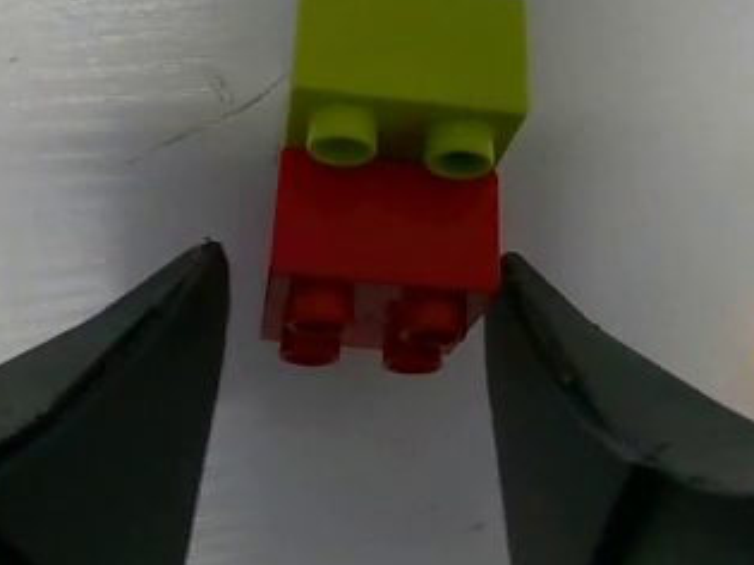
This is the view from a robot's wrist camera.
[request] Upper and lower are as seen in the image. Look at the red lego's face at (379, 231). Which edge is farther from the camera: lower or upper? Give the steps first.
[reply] Normal (right, down, forward): [0.17, -0.24, -0.96]
Result: the upper edge
